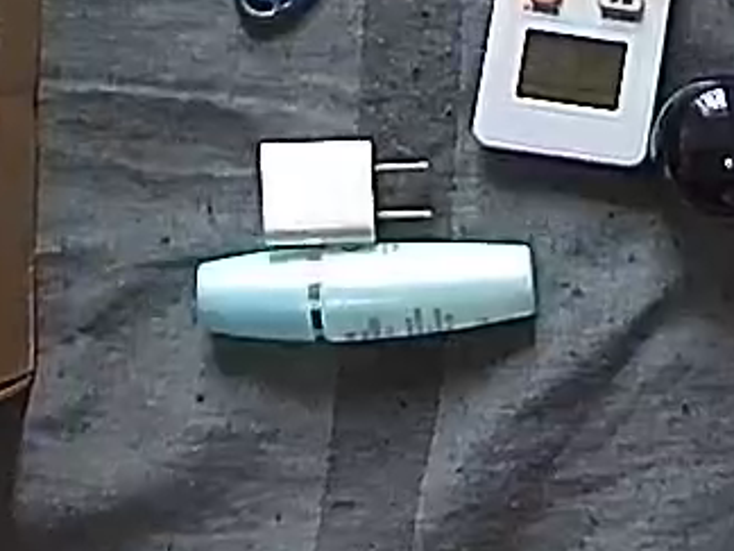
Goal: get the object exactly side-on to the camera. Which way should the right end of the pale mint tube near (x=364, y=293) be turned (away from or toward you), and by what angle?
Turn it away from me by 4°
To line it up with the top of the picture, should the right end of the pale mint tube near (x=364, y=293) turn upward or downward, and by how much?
Turn it downward by 3°
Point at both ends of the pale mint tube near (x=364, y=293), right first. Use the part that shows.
(x=534, y=280) and (x=195, y=299)
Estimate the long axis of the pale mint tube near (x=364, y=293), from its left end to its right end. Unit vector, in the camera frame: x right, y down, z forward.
[1.00, -0.07, -0.07]
